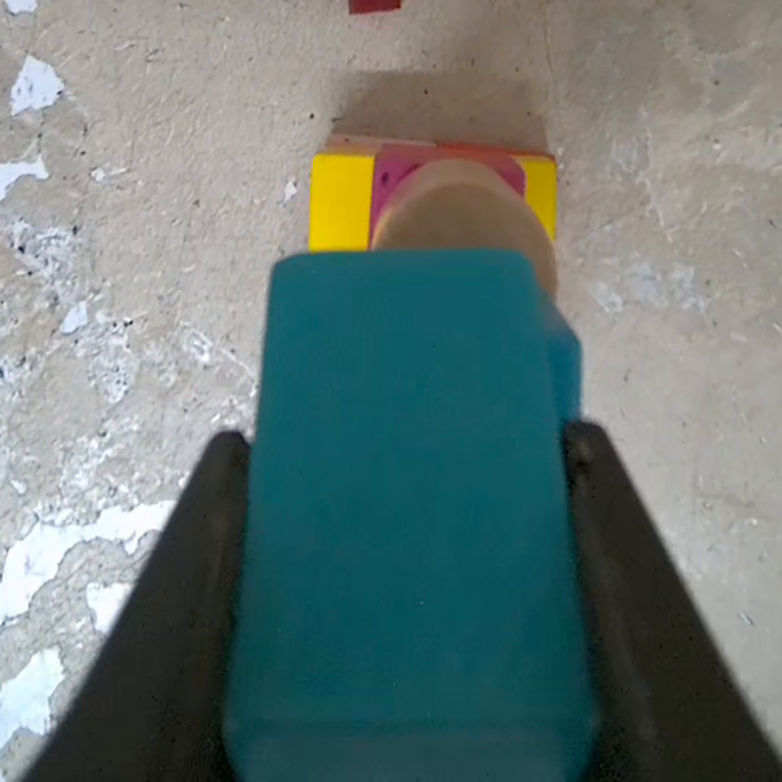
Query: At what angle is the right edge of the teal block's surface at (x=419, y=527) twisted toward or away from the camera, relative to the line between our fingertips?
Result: 0°.
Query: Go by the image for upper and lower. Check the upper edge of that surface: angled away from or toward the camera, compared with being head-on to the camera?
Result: Away.
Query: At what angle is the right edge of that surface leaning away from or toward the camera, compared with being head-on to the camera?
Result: 1° away.
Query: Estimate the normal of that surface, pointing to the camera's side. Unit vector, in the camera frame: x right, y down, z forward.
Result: (0.00, -0.49, -0.87)
